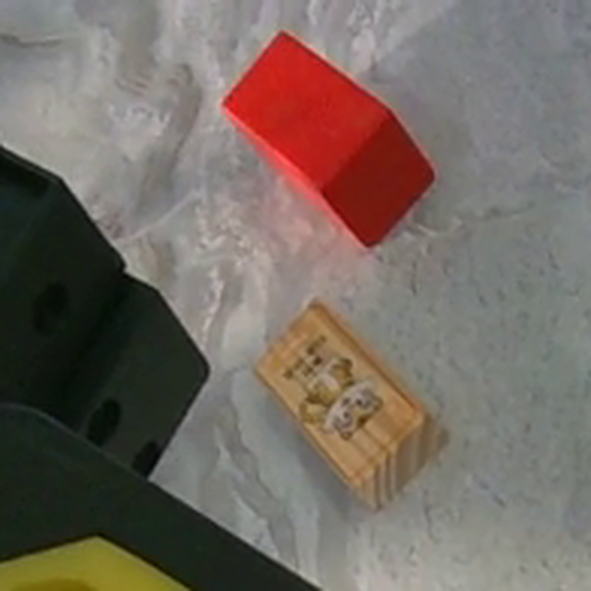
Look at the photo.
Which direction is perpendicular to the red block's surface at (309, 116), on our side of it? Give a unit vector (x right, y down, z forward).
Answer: [-0.52, -0.49, -0.70]
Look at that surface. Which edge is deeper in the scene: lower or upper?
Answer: upper
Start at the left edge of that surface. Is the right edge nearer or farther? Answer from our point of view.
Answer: nearer
